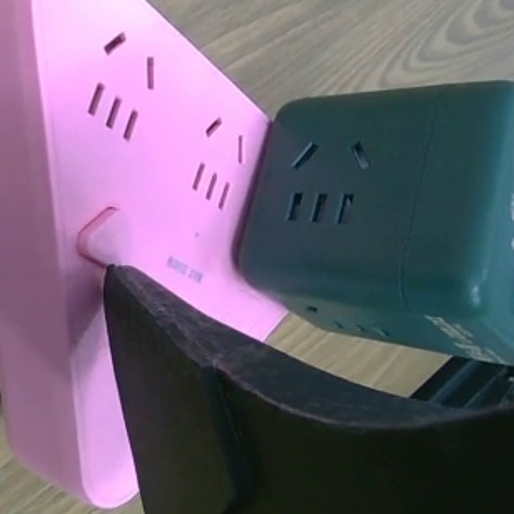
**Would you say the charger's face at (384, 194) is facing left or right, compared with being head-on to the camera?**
left

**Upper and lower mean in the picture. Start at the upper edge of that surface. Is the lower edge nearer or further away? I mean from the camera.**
nearer

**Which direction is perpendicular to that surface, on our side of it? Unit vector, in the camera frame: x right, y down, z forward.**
(-0.49, -0.31, -0.82)

